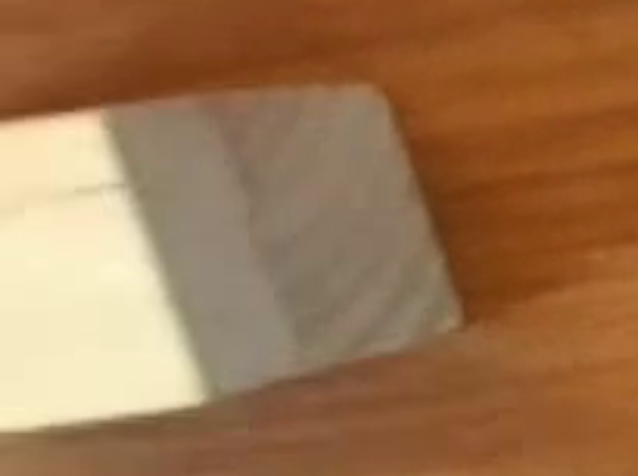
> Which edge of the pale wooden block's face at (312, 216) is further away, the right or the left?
Right
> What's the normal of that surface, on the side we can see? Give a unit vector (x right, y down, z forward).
(0.83, -0.18, -0.53)
